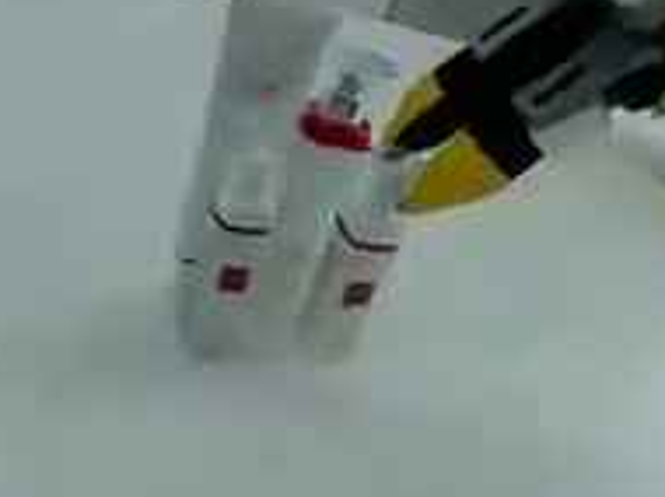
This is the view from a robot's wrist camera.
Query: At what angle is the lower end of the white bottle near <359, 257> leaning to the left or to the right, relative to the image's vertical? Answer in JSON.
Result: {"direction": "left", "degrees": 23}
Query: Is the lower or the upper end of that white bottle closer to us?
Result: Upper
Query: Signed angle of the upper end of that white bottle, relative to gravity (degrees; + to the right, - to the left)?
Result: 0
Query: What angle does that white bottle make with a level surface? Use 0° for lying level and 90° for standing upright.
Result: 84 deg
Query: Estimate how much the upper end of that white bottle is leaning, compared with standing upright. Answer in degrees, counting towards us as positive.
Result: 6
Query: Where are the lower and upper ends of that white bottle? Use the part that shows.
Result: <317, 358> and <402, 157>
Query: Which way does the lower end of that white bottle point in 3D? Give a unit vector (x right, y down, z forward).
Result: (-0.30, 0.77, 0.57)
